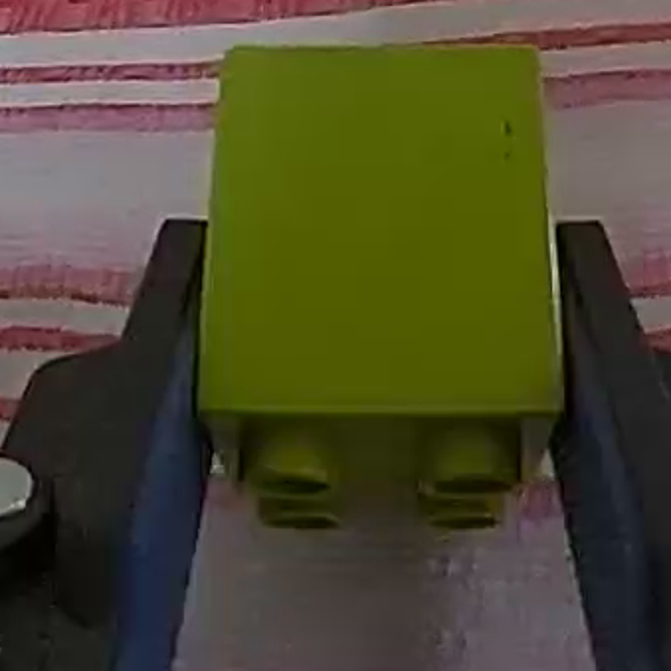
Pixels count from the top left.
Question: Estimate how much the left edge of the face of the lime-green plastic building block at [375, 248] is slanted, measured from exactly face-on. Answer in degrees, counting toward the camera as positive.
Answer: 0

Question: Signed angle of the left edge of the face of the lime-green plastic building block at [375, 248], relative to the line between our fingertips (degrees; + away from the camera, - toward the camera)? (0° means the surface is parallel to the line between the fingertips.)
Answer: 0

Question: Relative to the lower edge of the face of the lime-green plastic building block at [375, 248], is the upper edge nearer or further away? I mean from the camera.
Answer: Further away

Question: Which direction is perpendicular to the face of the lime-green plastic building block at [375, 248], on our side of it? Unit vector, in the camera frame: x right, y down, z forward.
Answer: [-0.03, -0.32, -0.95]

